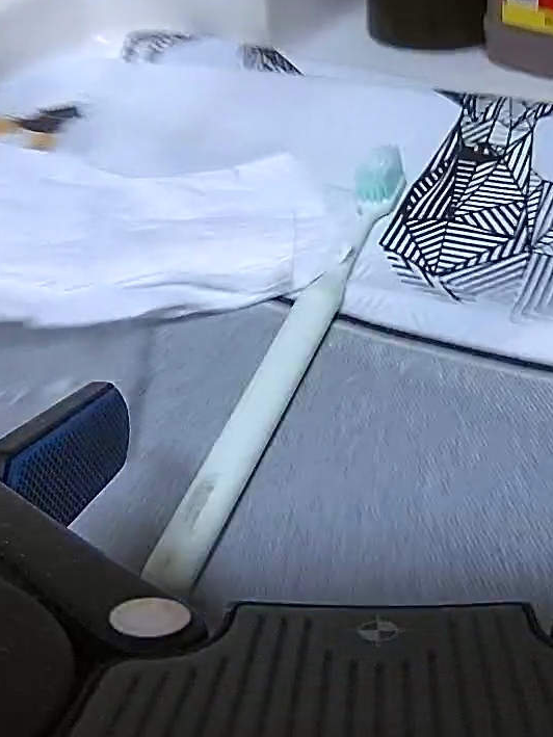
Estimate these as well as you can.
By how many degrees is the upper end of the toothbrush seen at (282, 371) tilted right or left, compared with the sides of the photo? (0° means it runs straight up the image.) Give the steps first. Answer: Ends: upper (405, 153); lower (161, 587)
Result: right by 29 degrees
